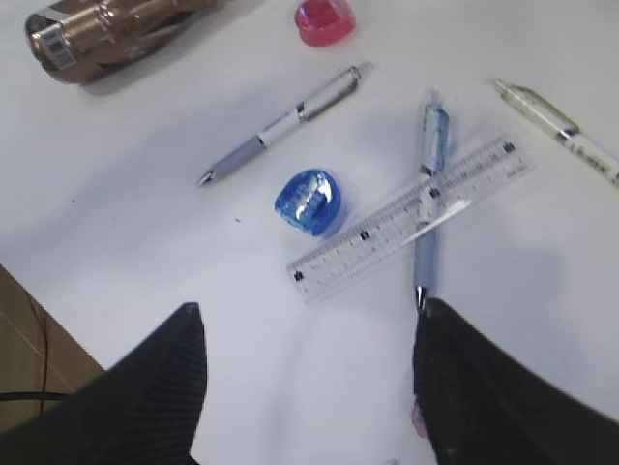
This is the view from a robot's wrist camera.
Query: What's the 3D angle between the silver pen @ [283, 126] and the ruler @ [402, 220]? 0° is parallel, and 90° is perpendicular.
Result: 3°
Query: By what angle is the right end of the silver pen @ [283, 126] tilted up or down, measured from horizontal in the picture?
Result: 34° up
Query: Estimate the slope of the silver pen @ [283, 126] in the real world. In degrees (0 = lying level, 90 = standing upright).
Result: 2°
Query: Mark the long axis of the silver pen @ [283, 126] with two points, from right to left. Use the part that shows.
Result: [372, 65] and [196, 185]
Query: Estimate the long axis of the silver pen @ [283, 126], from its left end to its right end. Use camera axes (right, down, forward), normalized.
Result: x=0.83, y=-0.56, z=-0.01
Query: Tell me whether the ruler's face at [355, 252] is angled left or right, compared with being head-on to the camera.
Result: Left
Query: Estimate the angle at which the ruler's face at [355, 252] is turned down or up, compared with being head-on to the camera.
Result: 14° up
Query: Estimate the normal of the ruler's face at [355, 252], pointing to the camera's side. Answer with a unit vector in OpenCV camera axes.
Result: x=-0.29, y=-0.27, z=-0.92
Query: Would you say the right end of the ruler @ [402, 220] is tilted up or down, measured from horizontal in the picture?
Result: Up
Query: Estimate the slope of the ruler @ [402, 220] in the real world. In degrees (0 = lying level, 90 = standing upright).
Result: 0°
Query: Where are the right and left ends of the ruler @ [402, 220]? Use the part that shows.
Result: [518, 146] and [297, 287]
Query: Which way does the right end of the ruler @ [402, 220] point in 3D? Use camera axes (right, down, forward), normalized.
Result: x=0.84, y=-0.54, z=-0.04
